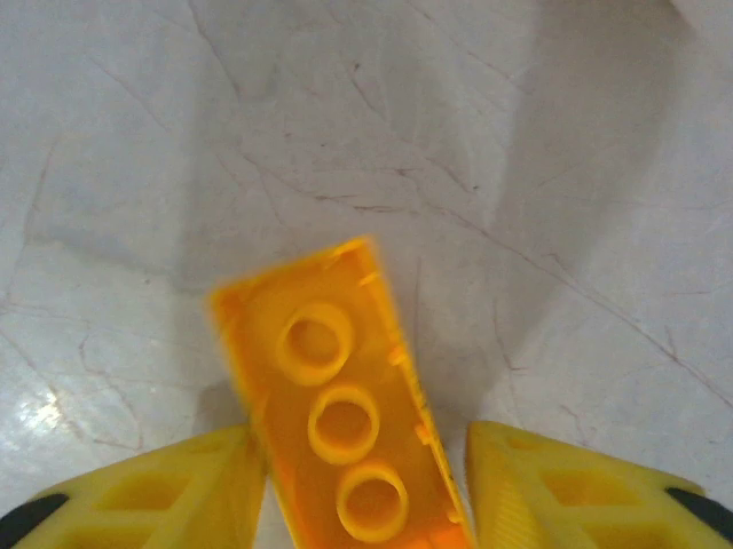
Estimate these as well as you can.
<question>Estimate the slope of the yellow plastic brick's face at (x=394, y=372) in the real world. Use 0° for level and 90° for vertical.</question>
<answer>4 deg</answer>
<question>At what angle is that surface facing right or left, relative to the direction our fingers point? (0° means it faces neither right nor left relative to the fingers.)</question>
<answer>Right by 7 deg</answer>
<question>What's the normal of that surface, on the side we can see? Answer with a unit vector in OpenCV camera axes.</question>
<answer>(0.12, -0.09, -0.99)</answer>
